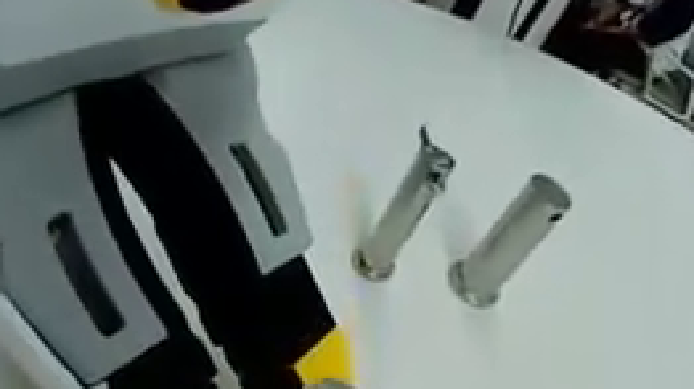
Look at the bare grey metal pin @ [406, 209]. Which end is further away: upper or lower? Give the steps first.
Ends: upper [448, 142]; lower [363, 275]
Axis, lower to upper (right, down, forward): x=0.37, y=-0.71, z=-0.61
Result: Lower
